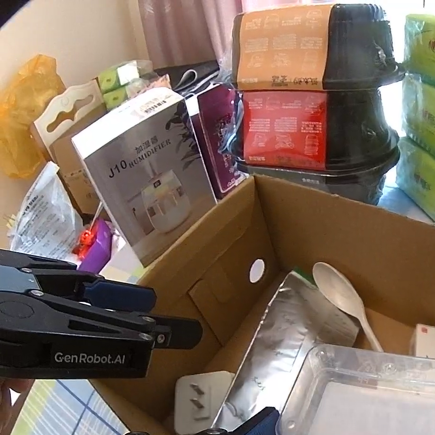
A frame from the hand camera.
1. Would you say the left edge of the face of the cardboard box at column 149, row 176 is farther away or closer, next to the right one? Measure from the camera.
closer
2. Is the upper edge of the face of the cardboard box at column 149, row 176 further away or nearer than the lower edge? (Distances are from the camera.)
nearer
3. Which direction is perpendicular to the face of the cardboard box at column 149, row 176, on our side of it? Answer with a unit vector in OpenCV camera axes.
x=0.50, y=0.39, z=-0.77
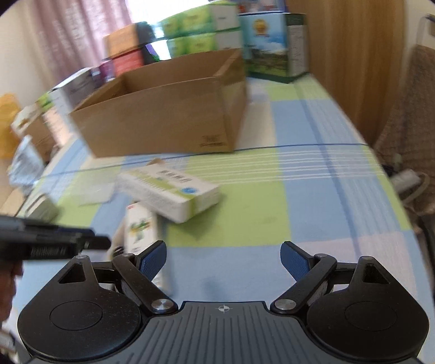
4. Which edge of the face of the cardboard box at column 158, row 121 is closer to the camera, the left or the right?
the right edge
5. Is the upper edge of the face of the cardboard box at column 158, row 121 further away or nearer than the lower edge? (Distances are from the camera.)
nearer
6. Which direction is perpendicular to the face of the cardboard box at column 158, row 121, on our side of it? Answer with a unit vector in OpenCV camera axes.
x=-0.22, y=0.75, z=-0.62
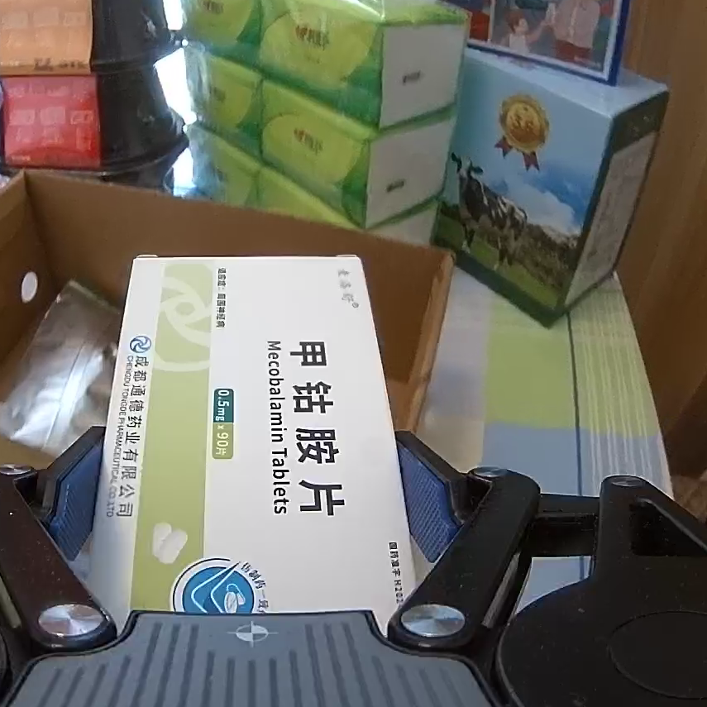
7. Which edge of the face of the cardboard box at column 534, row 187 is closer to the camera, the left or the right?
the right edge
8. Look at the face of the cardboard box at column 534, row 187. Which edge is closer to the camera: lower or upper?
the upper edge
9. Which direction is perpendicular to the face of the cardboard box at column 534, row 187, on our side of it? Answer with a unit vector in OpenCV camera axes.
x=-0.73, y=0.45, z=-0.51
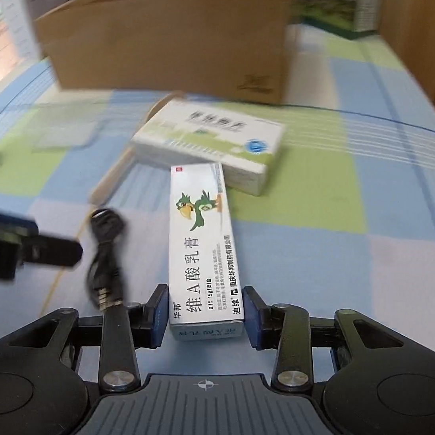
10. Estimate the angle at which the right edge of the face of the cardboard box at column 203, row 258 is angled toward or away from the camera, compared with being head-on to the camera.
toward the camera by 6°
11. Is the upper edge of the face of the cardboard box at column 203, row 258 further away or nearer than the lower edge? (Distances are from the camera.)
further away
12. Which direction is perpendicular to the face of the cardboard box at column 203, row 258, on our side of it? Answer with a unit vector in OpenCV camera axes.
x=-0.05, y=-0.64, z=-0.77
